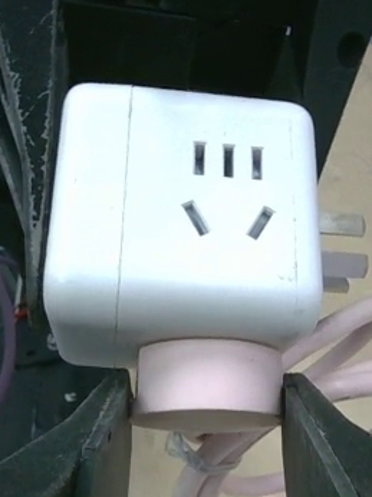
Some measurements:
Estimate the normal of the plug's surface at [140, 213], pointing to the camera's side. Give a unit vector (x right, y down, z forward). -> (0.10, -0.37, -0.92)
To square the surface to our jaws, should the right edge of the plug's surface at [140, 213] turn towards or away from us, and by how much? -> turn it towards us by 8 degrees
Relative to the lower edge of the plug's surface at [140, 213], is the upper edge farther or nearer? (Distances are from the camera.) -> farther
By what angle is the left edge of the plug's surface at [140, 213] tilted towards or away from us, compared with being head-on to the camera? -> towards us by 2 degrees
